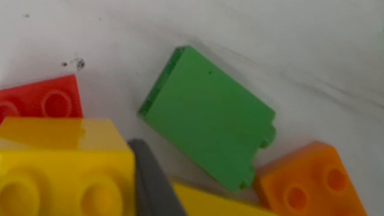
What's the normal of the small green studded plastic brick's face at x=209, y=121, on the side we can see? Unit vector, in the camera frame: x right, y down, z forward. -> x=0.31, y=0.07, z=-0.95
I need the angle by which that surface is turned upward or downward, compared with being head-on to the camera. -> 5 degrees down
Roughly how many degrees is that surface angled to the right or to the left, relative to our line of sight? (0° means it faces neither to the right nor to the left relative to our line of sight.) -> 20 degrees right
